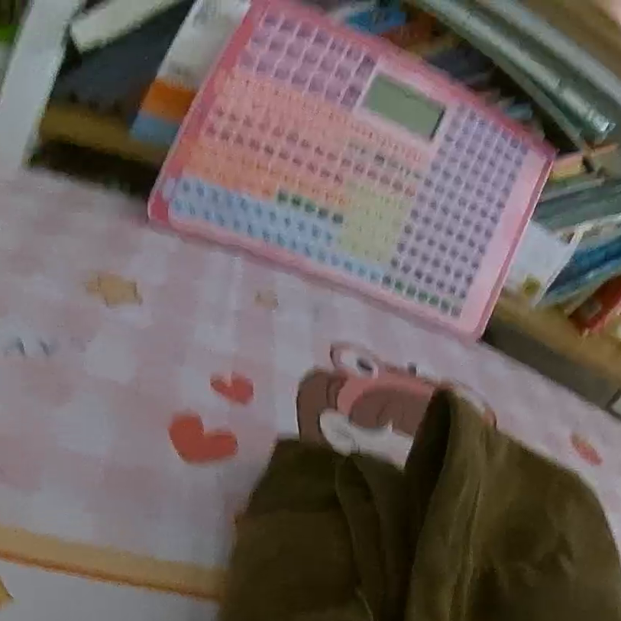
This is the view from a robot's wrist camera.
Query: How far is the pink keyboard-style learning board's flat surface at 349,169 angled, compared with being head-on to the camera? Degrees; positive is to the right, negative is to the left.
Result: 21
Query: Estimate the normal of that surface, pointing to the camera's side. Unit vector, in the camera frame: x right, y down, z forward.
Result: [0.29, 0.09, -0.95]
